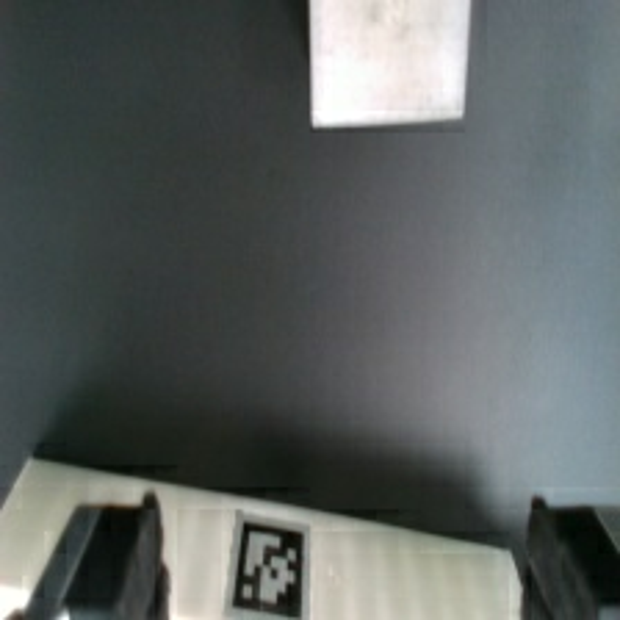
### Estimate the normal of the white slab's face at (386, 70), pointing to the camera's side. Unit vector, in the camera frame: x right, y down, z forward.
x=-0.02, y=0.39, z=-0.92

